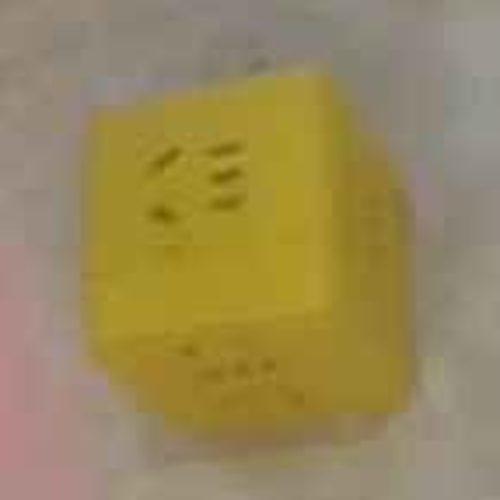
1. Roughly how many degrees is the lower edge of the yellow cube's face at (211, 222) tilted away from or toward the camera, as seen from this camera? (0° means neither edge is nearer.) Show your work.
Normal (right, down, forward): x=-0.38, y=-0.40, z=-0.83
Result: Toward the camera by 27°.
